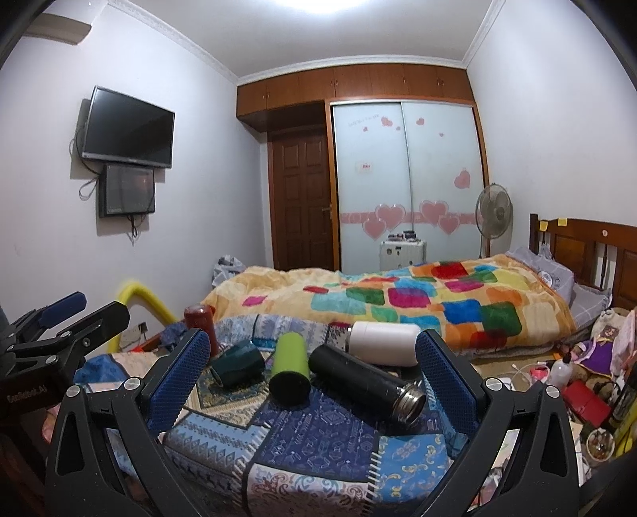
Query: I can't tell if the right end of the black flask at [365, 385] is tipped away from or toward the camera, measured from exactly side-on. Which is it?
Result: toward the camera
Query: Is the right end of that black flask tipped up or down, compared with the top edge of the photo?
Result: down
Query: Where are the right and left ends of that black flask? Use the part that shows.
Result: [420, 413] and [311, 353]
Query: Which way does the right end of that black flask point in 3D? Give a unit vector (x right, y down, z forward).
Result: x=0.62, y=0.09, z=-0.78
